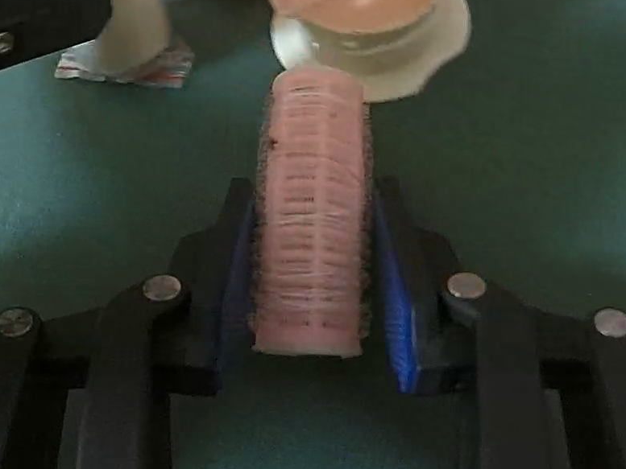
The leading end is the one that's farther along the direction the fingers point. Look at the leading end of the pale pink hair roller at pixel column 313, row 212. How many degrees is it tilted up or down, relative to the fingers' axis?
41° up.
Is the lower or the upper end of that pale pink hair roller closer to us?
The lower end.
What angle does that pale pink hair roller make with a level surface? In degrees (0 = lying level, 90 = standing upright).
2°.
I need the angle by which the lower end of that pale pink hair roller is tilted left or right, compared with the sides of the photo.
2° left.
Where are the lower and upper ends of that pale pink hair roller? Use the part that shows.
column 309, row 358 and column 317, row 66
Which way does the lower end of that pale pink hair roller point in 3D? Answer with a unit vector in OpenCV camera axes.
(-0.03, 0.97, -0.25)
